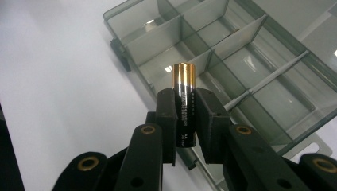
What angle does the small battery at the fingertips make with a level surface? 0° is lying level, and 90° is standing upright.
8 degrees.
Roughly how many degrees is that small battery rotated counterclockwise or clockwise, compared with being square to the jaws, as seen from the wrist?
0 degrees.
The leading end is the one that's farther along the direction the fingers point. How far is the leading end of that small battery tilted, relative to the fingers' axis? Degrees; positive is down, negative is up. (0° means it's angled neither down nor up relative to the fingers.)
-62
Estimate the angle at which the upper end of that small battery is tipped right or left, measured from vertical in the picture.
1 degree left.
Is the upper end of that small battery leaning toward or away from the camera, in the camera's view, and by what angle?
8 degrees away.
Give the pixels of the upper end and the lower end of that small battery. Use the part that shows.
column 184, row 63 and column 186, row 147
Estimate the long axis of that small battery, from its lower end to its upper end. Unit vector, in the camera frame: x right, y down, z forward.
x=0.00, y=-0.98, z=0.18
